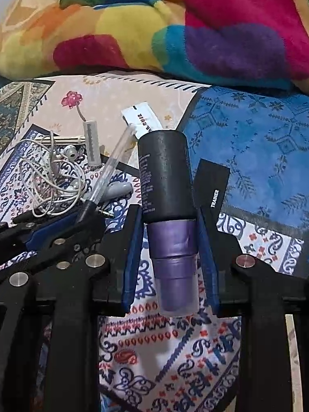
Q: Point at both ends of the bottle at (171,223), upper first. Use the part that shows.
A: (160,130) and (182,316)
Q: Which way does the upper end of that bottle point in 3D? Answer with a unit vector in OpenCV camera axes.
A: x=-0.11, y=-0.99, z=0.02
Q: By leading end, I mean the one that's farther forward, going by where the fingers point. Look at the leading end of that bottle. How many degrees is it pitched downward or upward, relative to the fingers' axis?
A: 62° upward.
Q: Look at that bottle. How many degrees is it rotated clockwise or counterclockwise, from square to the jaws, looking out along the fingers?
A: 8° counterclockwise.
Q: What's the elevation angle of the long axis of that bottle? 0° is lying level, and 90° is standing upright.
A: 21°.
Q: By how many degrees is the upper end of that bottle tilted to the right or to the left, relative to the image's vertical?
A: 7° to the left.
